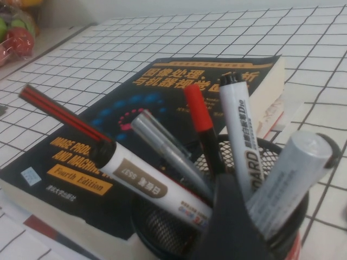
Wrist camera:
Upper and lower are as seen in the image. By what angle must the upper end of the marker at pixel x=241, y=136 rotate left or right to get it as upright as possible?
turn it 1 degree right
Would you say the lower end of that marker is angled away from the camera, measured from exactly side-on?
yep
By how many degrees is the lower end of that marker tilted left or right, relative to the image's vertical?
11 degrees right
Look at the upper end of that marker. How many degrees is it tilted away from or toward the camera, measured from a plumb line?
26 degrees away
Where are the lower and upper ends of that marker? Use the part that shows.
x=254, y=200 and x=230, y=73
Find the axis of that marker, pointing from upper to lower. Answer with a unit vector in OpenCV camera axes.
x=0.21, y=0.97, z=0.13
